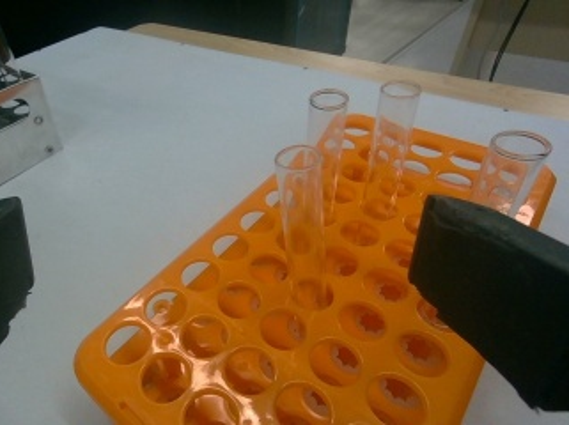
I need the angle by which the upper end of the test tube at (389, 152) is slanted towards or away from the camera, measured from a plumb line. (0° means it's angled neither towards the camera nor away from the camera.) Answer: Towards by 5°
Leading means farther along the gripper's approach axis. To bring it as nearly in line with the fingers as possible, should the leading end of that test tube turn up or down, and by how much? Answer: Turn it up by 64°
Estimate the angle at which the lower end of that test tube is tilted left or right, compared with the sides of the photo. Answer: Left by 9°
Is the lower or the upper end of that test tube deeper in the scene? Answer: Lower
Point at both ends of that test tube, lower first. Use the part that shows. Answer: (378, 218) and (400, 82)
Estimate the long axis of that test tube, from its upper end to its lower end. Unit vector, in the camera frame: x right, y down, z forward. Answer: x=0.05, y=0.70, z=0.71
